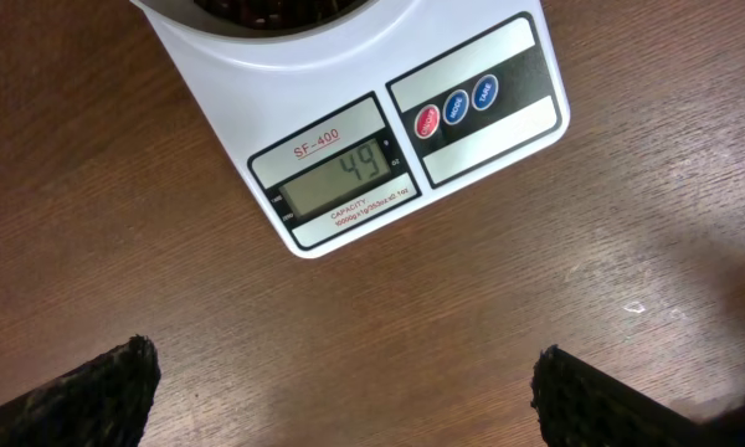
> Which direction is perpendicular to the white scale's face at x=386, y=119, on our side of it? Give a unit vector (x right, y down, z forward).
x=0.08, y=0.36, z=-0.93
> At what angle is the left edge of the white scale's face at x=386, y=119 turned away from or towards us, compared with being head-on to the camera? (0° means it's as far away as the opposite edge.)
6° towards us
